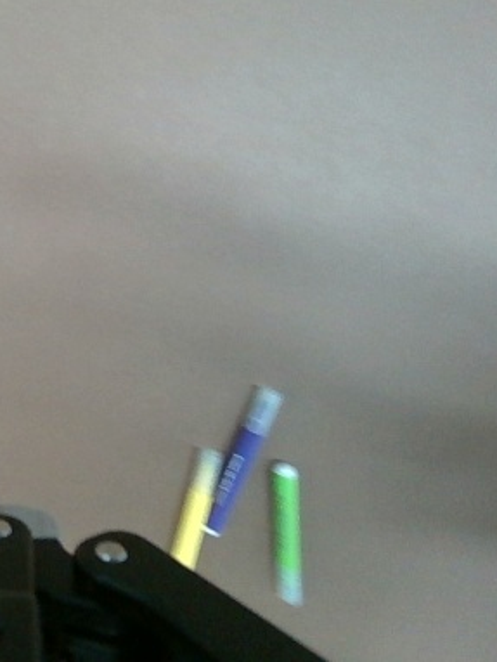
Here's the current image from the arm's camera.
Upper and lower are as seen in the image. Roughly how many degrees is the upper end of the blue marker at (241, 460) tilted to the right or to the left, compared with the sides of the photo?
Right by 23°
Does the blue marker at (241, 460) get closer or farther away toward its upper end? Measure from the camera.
Closer
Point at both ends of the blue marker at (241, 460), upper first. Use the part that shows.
(271, 388) and (210, 534)
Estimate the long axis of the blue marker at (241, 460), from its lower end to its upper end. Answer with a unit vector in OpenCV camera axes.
[0.35, -0.92, -0.19]
